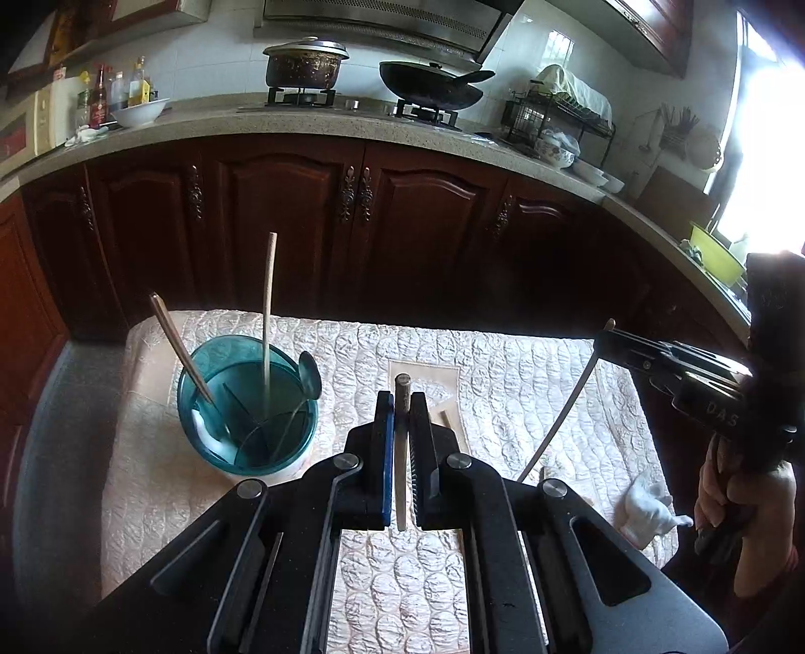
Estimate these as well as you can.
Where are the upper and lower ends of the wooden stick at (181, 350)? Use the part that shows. (152, 293) and (214, 405)
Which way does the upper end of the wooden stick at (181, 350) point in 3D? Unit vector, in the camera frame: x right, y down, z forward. (-0.04, -0.79, -0.61)
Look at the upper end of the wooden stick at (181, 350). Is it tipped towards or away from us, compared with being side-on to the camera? towards us
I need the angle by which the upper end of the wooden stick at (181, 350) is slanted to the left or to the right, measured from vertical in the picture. to the left by 29 deg
